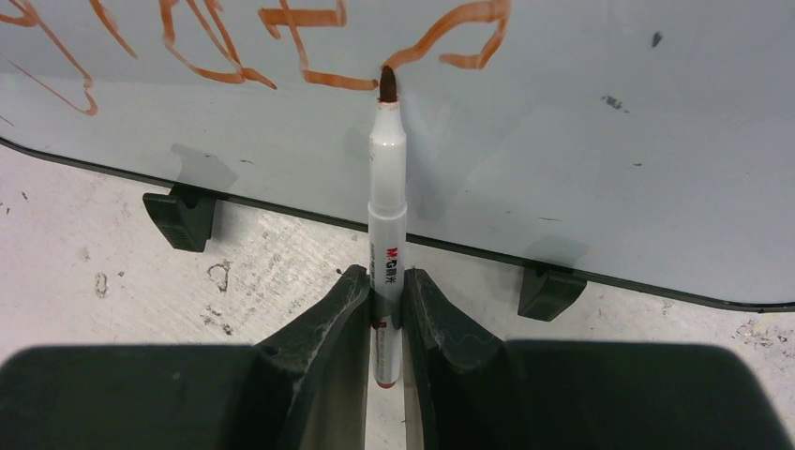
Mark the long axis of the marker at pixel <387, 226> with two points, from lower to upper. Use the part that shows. <387, 387> and <387, 66>
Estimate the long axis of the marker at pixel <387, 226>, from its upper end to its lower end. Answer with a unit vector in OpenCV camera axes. x=-0.02, y=0.78, z=0.62
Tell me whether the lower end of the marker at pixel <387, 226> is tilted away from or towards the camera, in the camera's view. Away
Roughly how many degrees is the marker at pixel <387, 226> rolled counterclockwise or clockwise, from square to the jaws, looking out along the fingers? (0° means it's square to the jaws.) 0°
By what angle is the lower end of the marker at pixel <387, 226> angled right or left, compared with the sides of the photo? 0°
